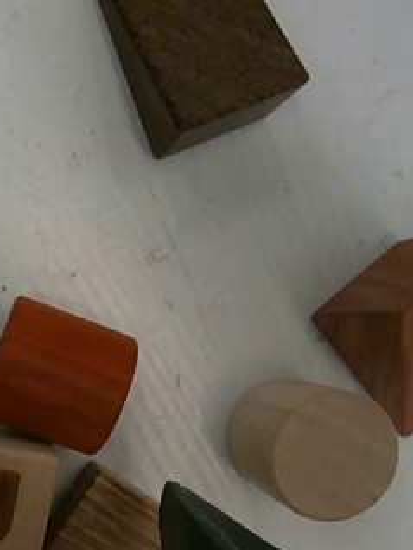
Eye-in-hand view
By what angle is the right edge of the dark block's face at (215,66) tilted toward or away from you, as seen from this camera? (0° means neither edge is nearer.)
away from me by 7°
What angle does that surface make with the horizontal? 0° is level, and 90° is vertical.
19°
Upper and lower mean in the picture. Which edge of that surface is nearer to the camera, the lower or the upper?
the lower edge
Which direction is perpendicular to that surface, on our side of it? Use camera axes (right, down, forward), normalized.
[0.11, -0.36, -0.93]
